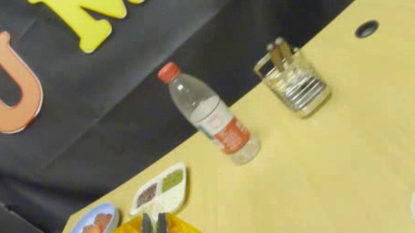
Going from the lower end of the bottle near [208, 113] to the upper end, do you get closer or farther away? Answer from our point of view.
closer

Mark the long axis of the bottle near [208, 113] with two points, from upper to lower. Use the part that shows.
[163, 67] and [253, 158]

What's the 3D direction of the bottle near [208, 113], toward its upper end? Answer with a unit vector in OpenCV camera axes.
[-0.63, -0.73, -0.25]

